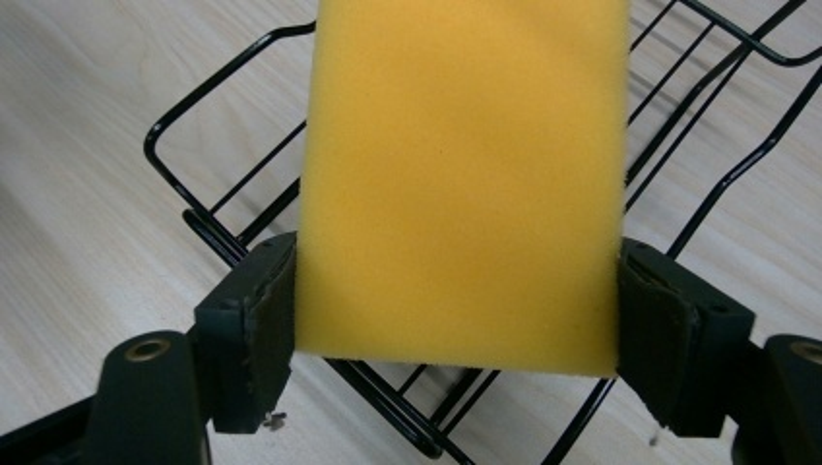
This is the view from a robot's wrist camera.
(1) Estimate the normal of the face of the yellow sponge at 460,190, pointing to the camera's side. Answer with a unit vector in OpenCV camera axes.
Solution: (-0.05, -0.04, -1.00)
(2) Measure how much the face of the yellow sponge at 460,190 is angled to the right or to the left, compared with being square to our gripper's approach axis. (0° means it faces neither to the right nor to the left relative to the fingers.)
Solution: 3 degrees left.
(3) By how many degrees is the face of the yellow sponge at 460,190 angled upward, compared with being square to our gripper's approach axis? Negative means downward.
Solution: 20
